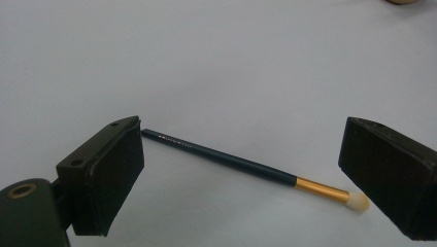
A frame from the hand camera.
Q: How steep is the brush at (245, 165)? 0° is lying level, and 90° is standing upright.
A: 2°
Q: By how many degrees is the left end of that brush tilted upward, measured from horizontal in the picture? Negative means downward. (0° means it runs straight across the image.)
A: 18
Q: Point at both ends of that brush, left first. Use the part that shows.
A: (141, 131) and (368, 205)
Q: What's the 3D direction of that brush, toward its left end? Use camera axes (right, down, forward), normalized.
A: x=-0.95, y=-0.30, z=0.10
